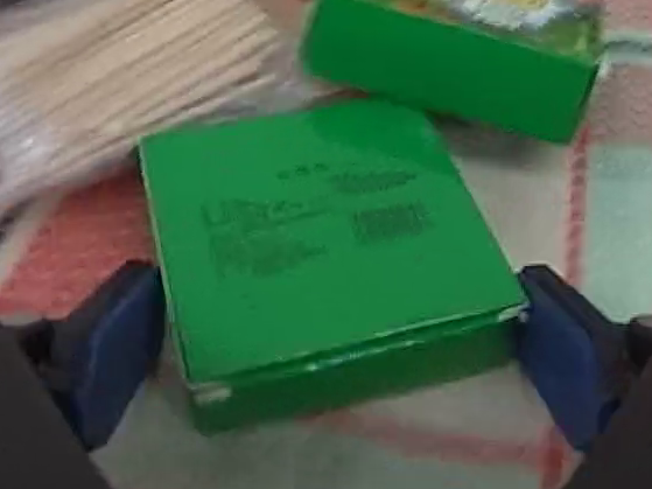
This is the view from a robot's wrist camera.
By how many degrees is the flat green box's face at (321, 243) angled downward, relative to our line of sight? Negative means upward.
-41
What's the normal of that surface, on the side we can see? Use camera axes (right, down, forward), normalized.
x=-0.03, y=-0.66, z=-0.75
